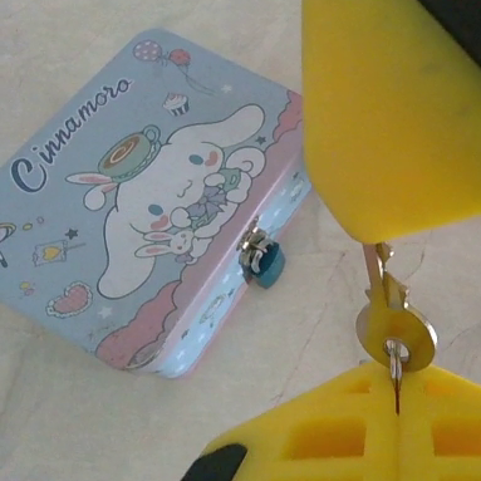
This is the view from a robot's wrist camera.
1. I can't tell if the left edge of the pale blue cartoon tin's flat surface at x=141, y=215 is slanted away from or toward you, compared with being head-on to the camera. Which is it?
Away
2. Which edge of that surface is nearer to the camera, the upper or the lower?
Lower
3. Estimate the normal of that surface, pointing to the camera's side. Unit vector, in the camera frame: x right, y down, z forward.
[-0.16, -0.35, -0.92]
